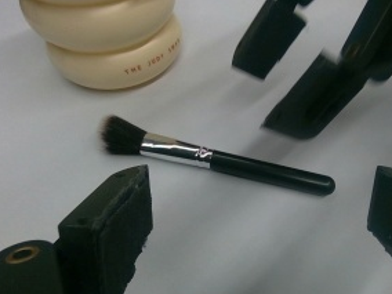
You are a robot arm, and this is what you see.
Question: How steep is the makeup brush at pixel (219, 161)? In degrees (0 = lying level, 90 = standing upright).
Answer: 0 degrees

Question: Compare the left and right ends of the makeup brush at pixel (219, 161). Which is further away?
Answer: the left end

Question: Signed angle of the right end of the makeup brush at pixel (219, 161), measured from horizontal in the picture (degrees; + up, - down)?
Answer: -13

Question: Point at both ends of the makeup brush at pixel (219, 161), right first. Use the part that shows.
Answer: (334, 188) and (100, 134)

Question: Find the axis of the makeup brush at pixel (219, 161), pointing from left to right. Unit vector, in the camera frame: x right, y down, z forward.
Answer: [0.94, 0.21, -0.27]

